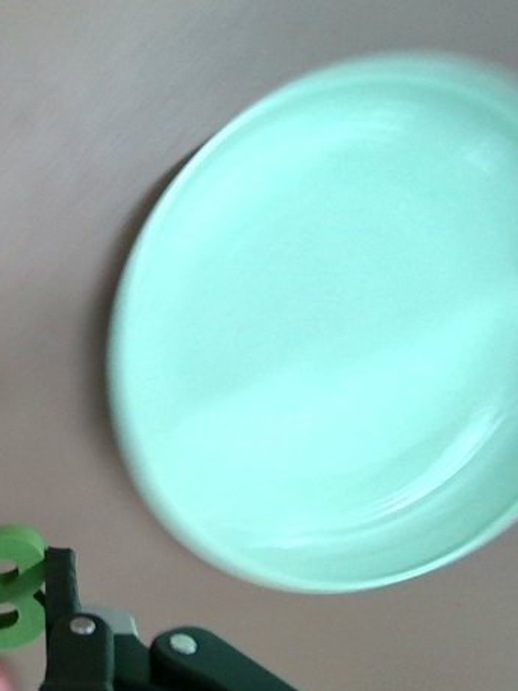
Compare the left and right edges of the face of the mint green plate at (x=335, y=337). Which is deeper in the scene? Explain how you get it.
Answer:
Normal (right, down, forward): x=0.43, y=0.14, z=-0.89
Result: the right edge
